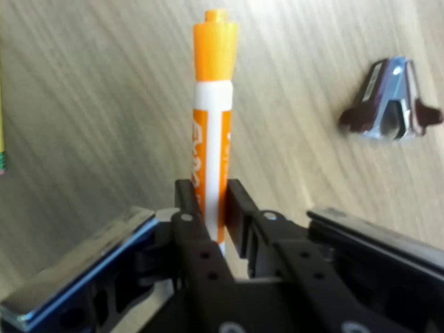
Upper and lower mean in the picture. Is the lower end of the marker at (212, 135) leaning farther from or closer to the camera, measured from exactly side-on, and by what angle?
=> 13° farther from the camera
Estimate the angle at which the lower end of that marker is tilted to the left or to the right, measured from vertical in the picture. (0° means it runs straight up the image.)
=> 0°
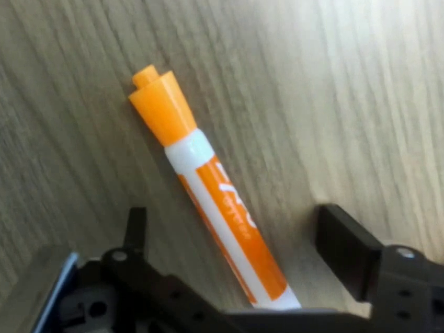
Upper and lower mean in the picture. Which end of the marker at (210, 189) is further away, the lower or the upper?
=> the lower end
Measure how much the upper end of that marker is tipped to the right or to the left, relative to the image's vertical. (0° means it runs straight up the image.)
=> 29° to the left
